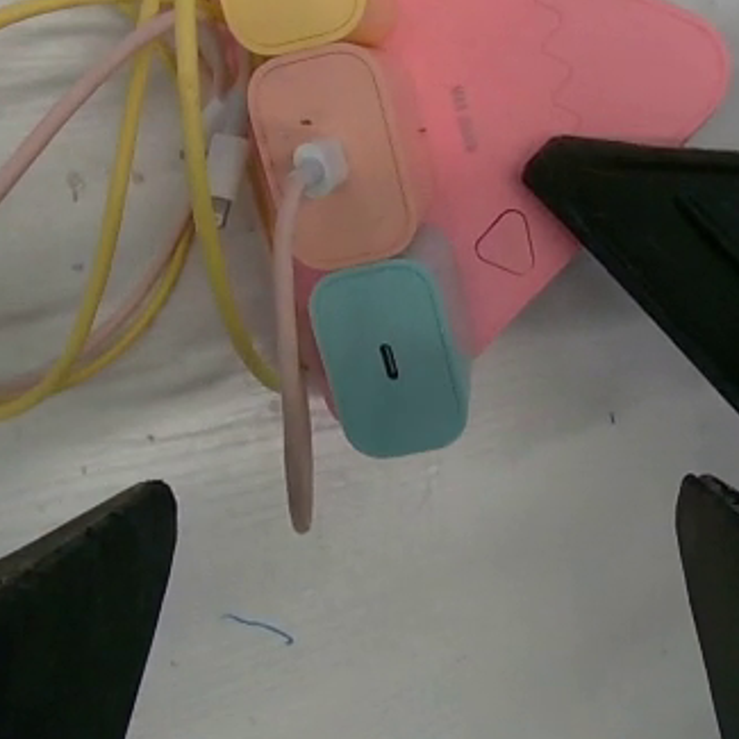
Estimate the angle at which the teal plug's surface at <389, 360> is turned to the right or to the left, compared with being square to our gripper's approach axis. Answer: 0°.
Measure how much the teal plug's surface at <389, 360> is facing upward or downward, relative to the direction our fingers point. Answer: 27° up.
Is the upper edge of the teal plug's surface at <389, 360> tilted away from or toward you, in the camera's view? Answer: Toward.
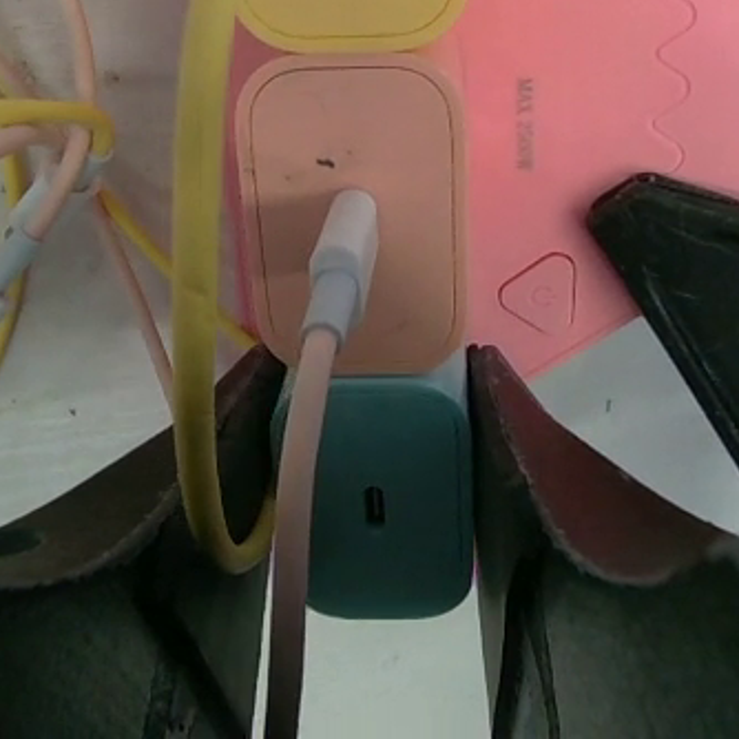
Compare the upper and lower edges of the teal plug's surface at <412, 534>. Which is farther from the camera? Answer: Lower.
